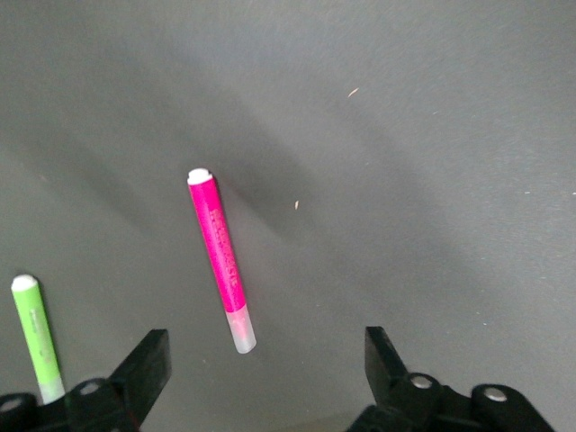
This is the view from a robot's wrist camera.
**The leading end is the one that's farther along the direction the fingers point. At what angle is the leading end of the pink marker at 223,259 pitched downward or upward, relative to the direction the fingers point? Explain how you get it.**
Ends: lower 248,352; upper 198,168
Axis, upper to lower (right, down, forward): (0.17, 0.92, 0.34)
Fingers: (0.01, -0.08, 1.00)
Result: down by 74 deg

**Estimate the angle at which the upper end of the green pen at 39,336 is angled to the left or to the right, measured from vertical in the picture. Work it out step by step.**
Ends: upper 25,274; lower 54,400
Result: left by 13 deg

